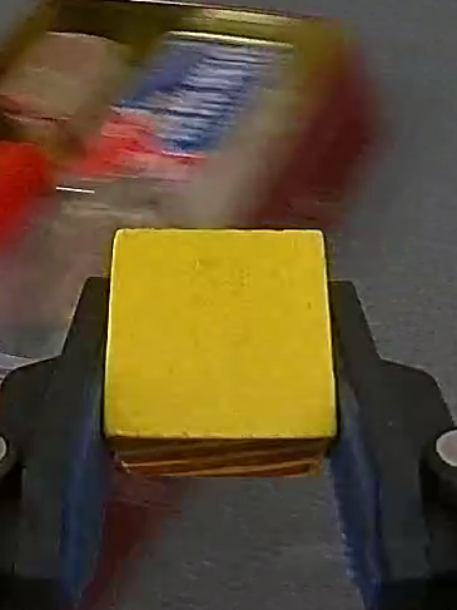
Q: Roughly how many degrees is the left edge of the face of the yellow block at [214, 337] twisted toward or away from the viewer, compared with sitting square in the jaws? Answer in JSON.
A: {"direction": "away", "degrees": 1}
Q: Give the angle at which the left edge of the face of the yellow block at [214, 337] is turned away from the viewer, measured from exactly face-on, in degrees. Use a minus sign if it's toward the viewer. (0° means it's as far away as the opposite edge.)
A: 1
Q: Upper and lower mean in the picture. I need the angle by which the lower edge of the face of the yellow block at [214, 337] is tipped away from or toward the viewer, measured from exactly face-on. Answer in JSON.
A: {"direction": "toward", "degrees": 19}
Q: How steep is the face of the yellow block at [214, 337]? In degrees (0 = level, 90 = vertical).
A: 24 degrees.
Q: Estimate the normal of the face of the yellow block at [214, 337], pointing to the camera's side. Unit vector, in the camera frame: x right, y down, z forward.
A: [0.01, -0.37, -0.93]
